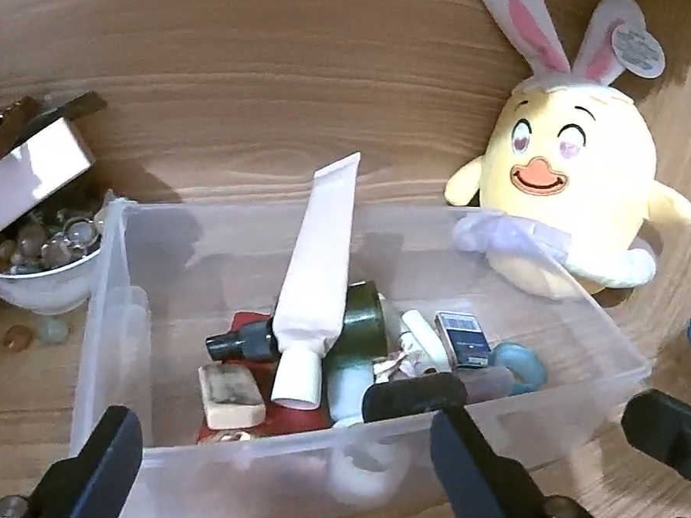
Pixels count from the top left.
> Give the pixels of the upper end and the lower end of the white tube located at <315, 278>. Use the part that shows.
<342, 149> and <286, 406>
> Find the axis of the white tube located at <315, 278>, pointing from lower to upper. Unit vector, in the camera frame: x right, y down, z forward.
(0.15, -0.83, 0.54)
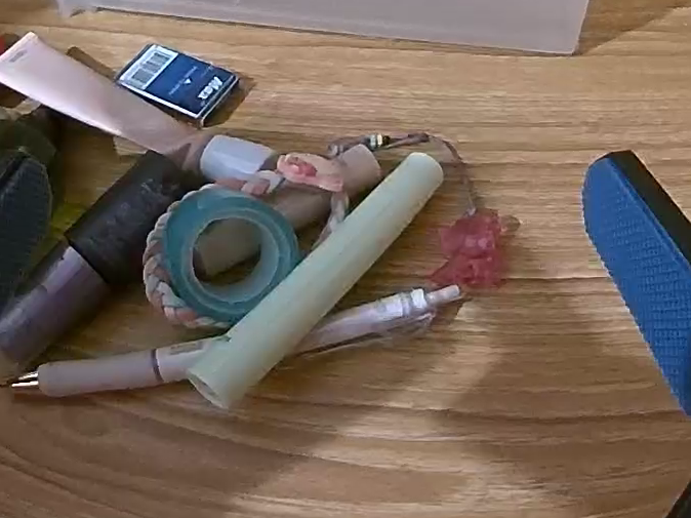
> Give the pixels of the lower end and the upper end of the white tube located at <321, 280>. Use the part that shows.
<202, 393> and <434, 159>
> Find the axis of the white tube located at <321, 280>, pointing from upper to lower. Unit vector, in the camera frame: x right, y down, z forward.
(-0.59, 0.63, -0.50)
